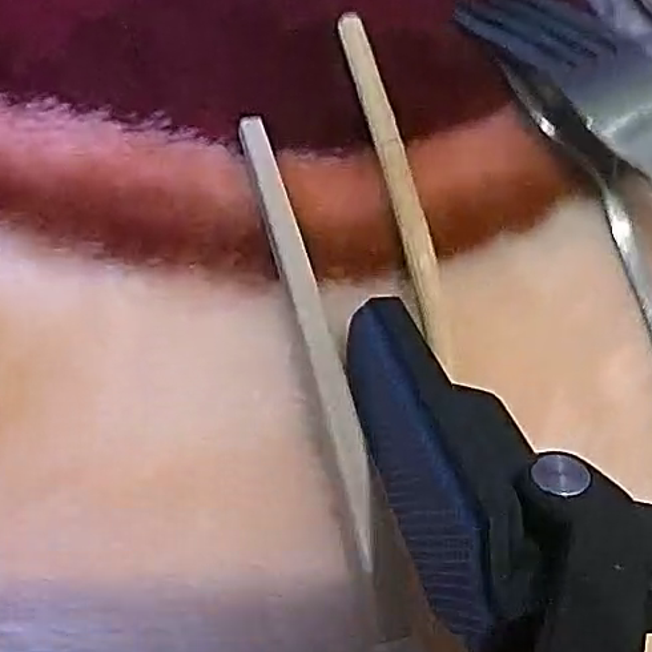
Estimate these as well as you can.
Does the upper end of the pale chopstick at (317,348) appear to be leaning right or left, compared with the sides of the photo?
left

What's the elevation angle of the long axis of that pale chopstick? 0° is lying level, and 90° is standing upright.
3 degrees

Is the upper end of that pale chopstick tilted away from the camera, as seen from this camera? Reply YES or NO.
YES

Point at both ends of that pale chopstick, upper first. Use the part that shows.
(249,117) and (378,578)

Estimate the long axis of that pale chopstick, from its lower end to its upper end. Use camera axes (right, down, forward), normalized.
[-0.28, -0.92, 0.27]

